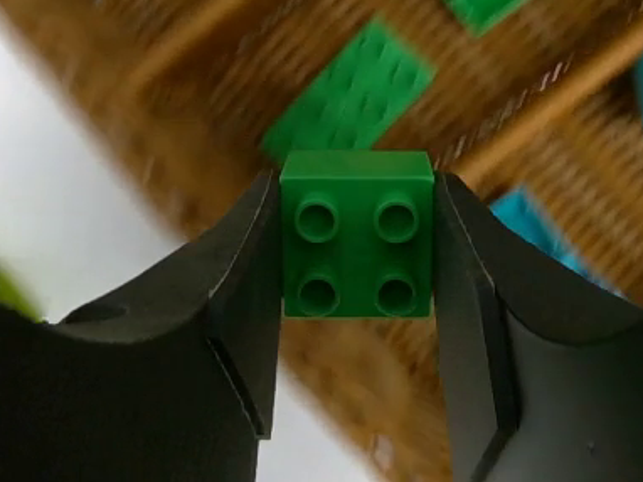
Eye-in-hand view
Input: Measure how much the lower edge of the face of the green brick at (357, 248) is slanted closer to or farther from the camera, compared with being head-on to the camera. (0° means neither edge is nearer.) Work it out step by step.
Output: Normal (right, down, forward): x=-0.03, y=0.35, z=-0.93
Result: farther by 21°
